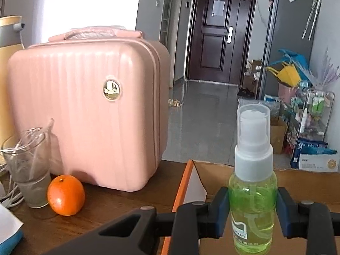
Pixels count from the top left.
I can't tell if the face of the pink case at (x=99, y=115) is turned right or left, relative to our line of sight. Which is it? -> left
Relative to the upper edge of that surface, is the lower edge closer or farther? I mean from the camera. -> farther
